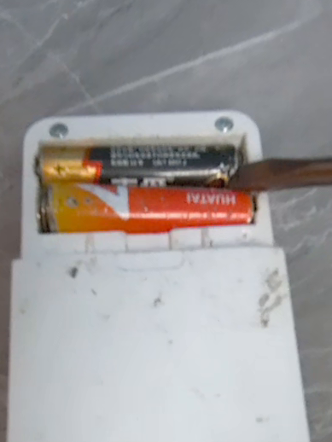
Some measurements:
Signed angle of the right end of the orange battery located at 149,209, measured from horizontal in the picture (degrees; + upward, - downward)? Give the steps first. Ends: right 254,210; left 42,208
Result: 0
